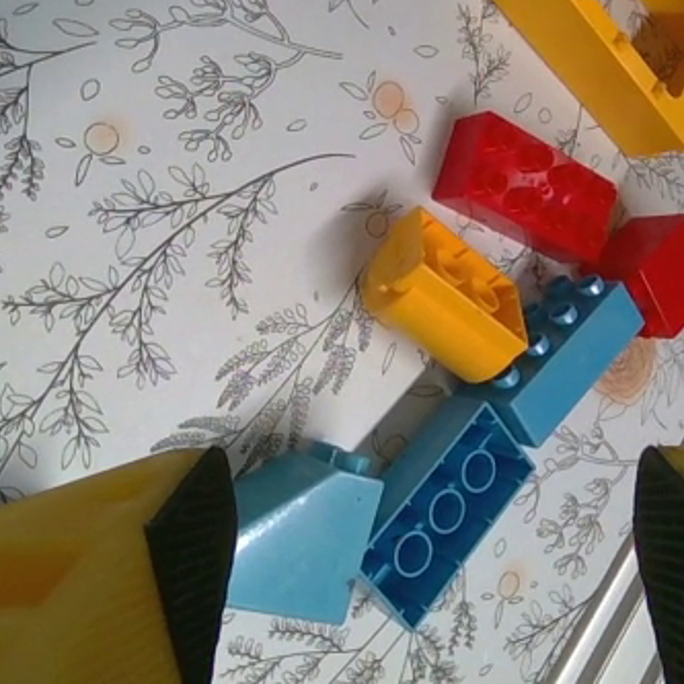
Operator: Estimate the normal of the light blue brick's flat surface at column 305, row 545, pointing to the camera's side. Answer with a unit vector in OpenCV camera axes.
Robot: (0.44, 0.08, -0.89)
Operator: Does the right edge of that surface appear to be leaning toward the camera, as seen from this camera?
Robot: no
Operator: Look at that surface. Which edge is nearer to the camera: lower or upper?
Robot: the upper edge
